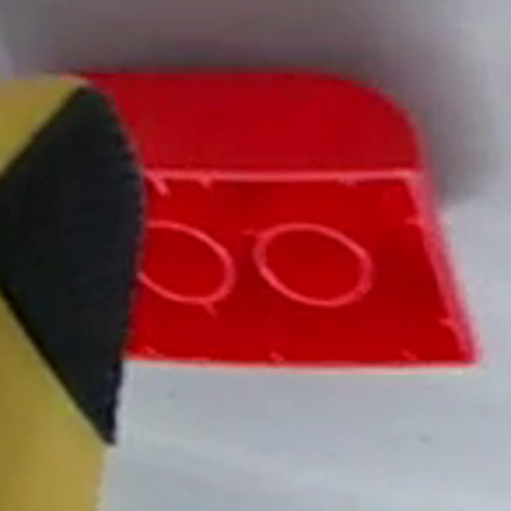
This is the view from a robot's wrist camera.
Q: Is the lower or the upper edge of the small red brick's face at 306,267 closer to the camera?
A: Upper
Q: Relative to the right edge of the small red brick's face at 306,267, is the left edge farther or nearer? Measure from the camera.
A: Farther
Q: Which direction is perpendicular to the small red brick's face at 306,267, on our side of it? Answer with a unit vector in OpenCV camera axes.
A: [-0.16, 0.58, -0.80]
